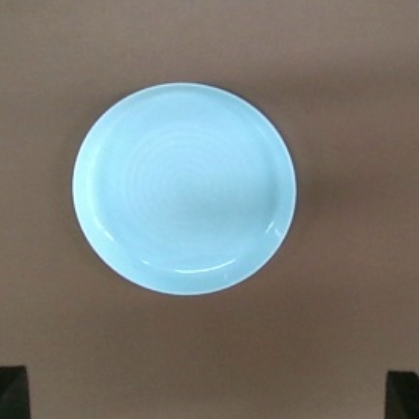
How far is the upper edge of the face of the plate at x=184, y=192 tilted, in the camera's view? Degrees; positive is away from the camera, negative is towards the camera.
-17
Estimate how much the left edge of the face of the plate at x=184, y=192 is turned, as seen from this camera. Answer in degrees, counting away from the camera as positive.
5
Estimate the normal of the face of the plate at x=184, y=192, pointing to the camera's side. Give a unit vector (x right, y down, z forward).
(-0.04, 0.31, -0.95)
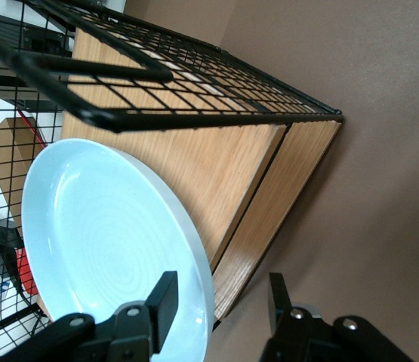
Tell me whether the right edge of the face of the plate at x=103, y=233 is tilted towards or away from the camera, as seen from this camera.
Towards.
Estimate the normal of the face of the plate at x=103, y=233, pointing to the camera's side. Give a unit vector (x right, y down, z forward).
(-0.58, 0.22, -0.79)
